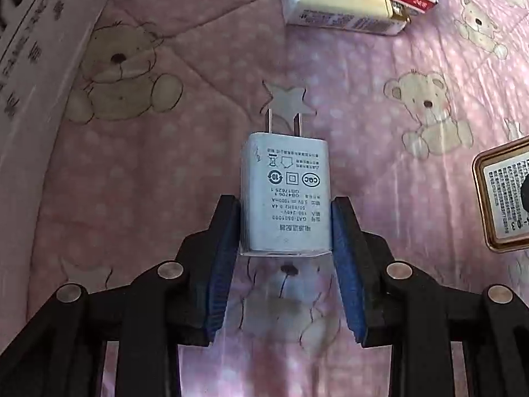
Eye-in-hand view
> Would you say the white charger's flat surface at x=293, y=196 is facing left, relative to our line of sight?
no
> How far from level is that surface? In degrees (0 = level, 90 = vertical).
2°
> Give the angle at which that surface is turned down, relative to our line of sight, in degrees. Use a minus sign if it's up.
-13
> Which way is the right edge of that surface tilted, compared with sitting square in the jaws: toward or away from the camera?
away
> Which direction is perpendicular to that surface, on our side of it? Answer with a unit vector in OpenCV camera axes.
[0.19, -0.21, -0.96]
